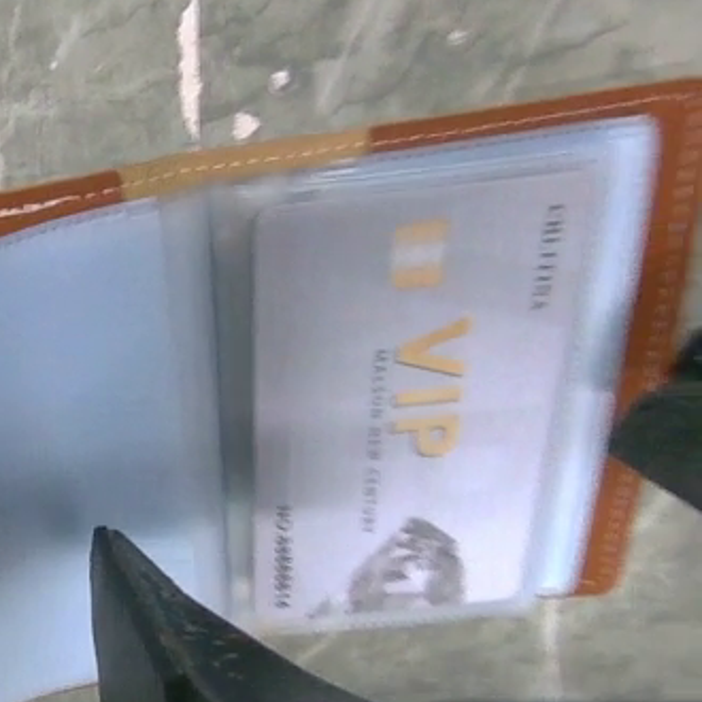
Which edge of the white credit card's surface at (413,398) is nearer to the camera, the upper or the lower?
the upper edge
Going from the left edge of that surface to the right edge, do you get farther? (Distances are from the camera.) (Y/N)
Y
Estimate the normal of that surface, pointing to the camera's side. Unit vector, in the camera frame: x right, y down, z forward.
(0.35, 0.37, -0.86)
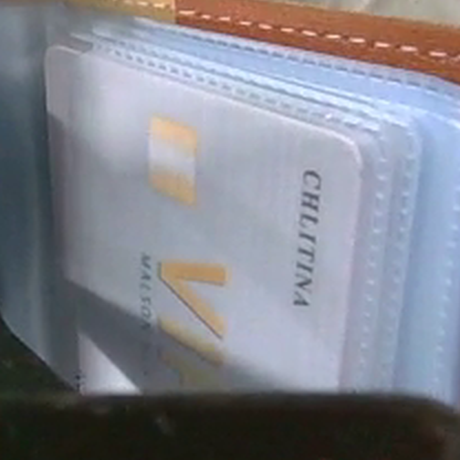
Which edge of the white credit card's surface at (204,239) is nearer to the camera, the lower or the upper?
the upper edge
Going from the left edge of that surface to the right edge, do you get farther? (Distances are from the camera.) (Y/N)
N
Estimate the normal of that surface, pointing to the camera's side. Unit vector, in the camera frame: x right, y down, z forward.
(-0.64, 0.35, -0.68)
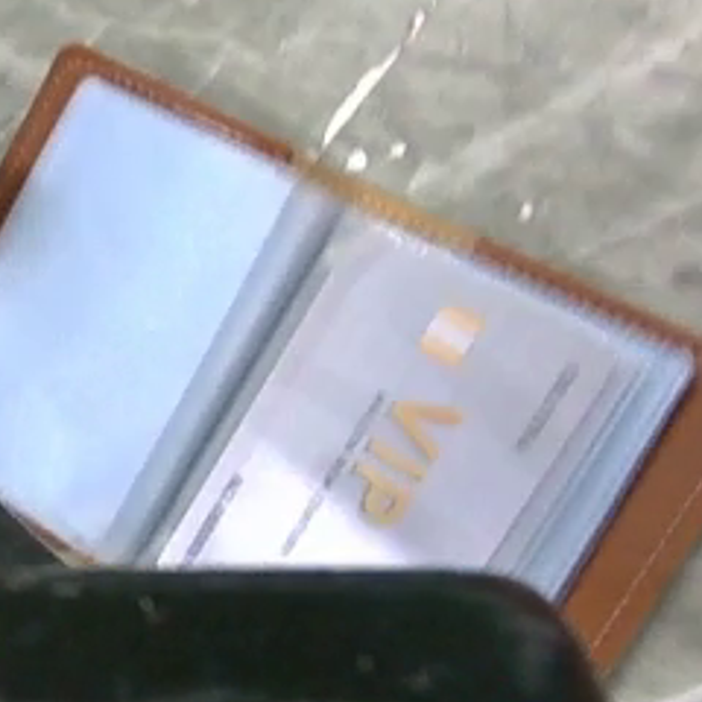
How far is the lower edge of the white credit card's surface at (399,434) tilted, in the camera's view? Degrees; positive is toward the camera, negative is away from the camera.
4
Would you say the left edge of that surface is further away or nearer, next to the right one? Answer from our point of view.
further away
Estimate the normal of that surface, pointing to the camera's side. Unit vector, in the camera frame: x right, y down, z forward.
(-0.28, -0.13, -0.95)
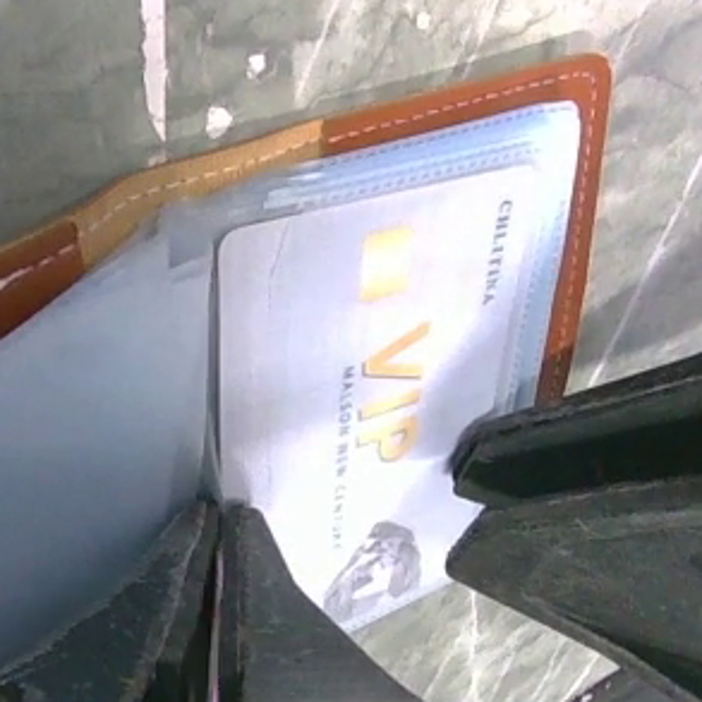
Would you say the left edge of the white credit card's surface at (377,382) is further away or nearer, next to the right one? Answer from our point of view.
nearer
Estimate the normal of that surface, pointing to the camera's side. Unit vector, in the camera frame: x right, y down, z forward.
(0.57, 0.44, -0.69)
